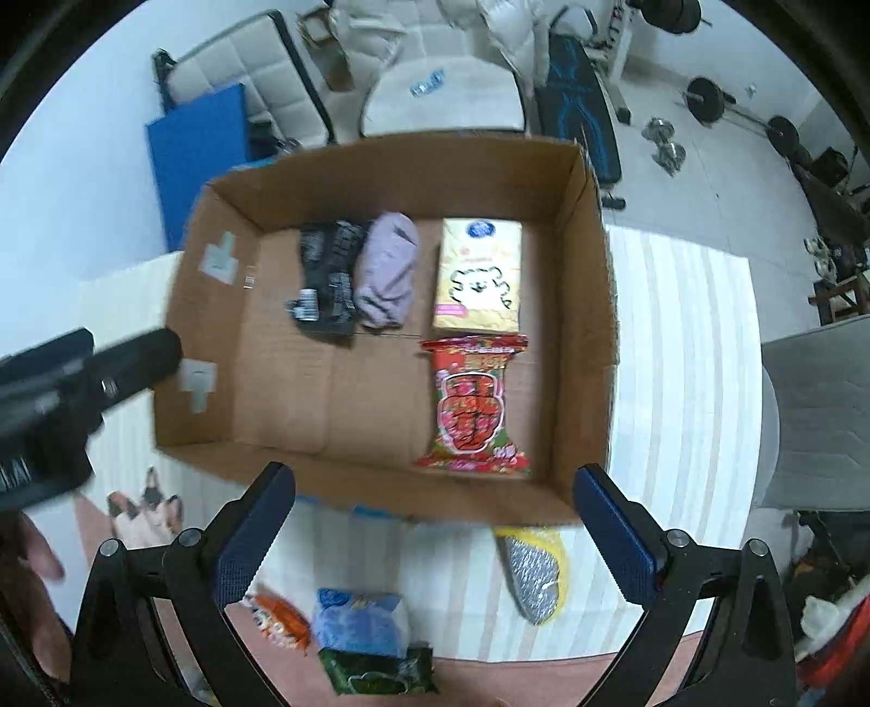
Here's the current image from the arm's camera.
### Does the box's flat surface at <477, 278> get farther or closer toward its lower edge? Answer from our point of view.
closer

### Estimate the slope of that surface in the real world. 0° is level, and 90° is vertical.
4°

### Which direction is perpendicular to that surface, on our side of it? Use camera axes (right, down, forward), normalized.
[-0.14, -0.09, -0.99]

